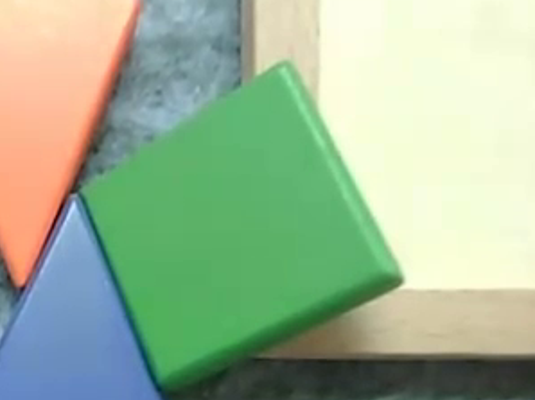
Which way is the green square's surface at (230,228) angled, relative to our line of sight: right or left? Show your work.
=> Normal (right, down, forward): x=-0.14, y=-0.26, z=-0.96
Result: left
